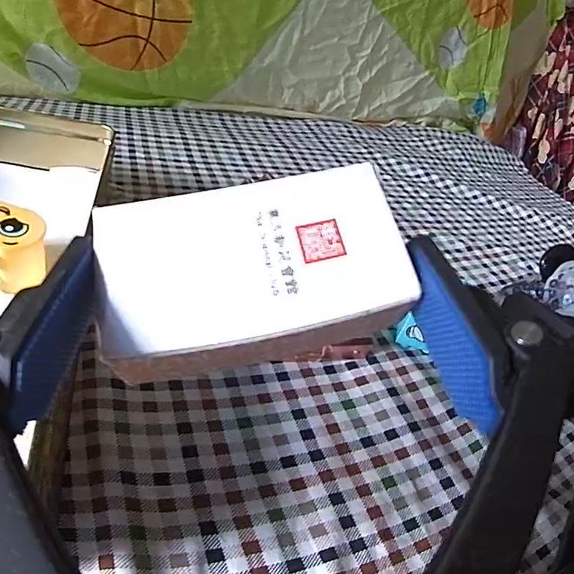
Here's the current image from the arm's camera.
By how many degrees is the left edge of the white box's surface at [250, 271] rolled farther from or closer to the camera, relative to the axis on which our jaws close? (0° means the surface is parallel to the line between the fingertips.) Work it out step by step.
Normal (right, down, forward): [0.03, -0.26, -0.96]
Line between the fingertips: [1.00, -0.01, 0.09]
Result: 3° farther from the camera

